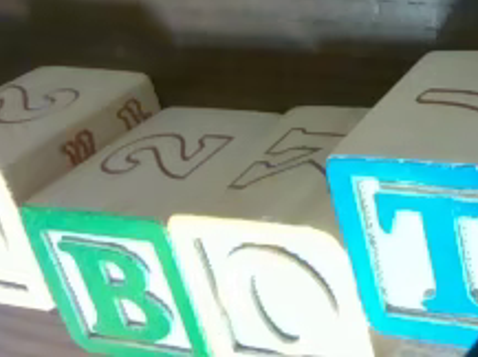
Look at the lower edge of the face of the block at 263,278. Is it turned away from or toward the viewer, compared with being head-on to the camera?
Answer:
away
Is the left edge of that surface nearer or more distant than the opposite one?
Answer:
more distant
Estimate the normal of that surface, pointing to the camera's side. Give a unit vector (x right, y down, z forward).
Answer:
(-0.58, 0.53, -0.62)
